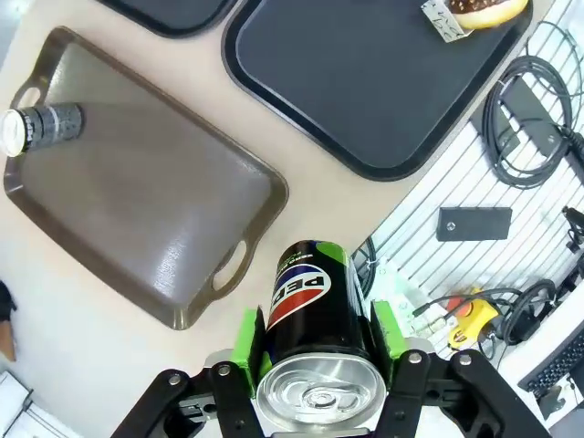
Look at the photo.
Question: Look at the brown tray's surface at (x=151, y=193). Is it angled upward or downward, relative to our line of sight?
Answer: Down.

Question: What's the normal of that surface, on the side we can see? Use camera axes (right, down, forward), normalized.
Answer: [-0.06, 0.38, -0.92]

